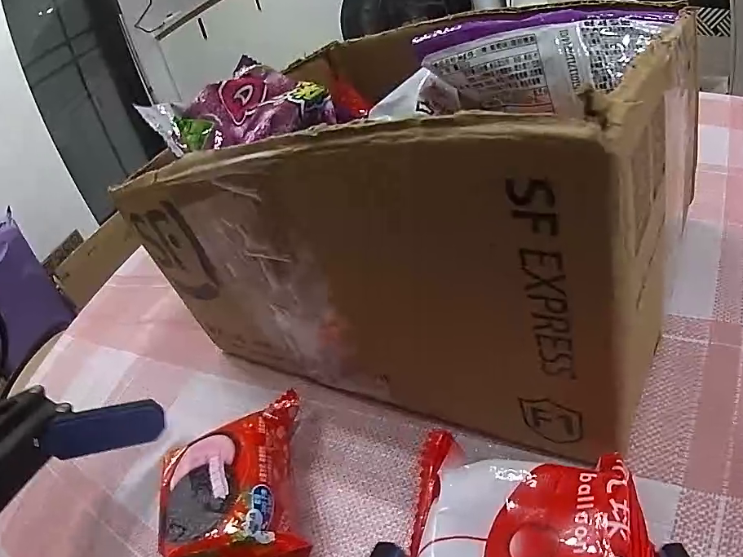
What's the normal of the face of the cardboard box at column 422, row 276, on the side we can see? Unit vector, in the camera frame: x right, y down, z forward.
(-0.56, 0.63, -0.54)
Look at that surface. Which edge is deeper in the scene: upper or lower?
lower
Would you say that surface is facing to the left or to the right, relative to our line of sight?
left
